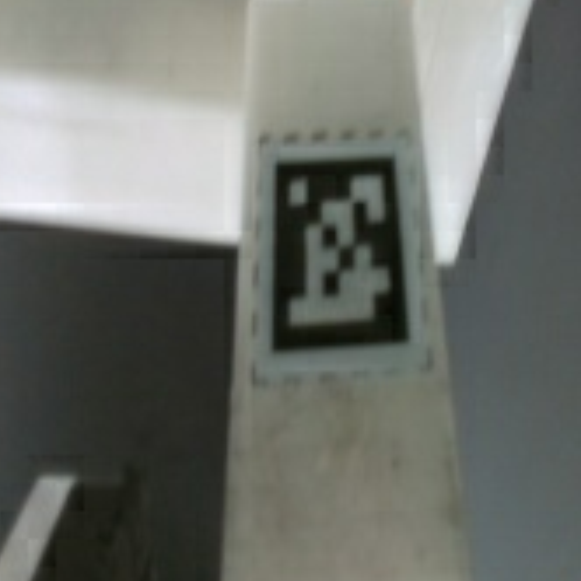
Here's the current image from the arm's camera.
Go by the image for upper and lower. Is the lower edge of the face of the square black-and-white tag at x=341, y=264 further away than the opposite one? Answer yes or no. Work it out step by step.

Normal (right, down, forward): [-0.05, -0.52, -0.85]
Result: No.

